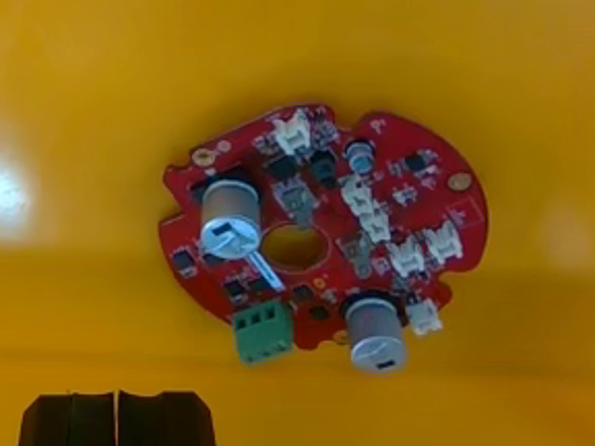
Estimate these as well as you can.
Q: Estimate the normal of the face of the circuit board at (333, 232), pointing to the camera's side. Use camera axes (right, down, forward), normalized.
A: x=0.08, y=0.68, z=-0.73
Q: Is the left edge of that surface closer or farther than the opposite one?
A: closer
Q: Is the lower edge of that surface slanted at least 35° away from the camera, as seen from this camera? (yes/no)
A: yes
